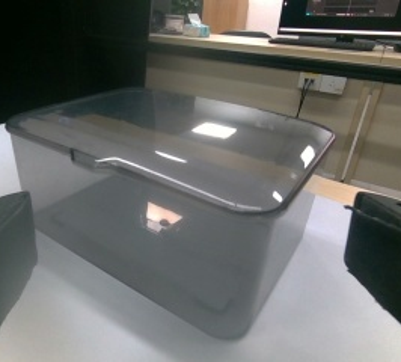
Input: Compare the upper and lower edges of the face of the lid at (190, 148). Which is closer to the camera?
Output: the lower edge
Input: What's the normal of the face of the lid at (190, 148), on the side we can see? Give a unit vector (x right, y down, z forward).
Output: [0.08, -0.88, -0.47]
